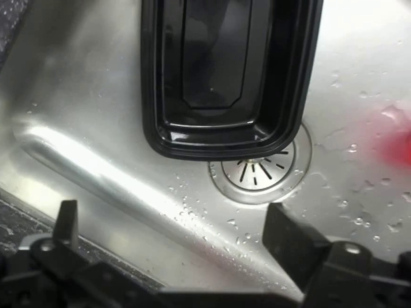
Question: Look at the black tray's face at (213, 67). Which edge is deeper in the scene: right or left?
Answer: right

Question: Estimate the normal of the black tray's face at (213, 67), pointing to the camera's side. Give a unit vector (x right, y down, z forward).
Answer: (0.21, 0.27, -0.94)

